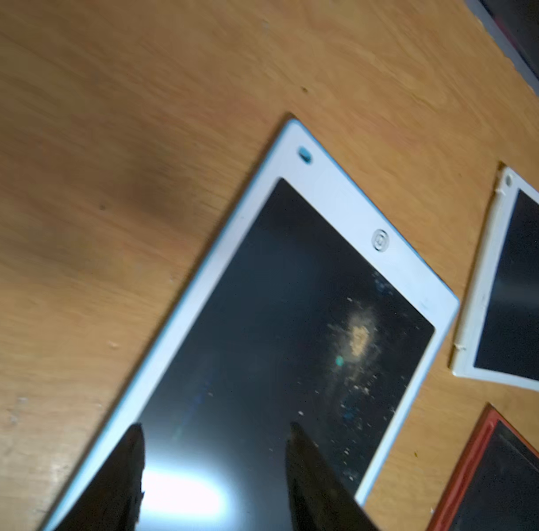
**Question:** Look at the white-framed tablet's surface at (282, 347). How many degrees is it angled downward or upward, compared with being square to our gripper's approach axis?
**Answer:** 22 deg up

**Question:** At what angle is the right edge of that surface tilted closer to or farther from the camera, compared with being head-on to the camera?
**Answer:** 37 deg farther

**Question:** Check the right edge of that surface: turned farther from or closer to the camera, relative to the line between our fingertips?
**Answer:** farther

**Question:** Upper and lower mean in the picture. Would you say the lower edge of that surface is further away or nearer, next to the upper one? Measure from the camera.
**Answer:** further away

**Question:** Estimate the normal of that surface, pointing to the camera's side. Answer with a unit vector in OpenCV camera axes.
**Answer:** x=0.54, y=0.08, z=-0.84

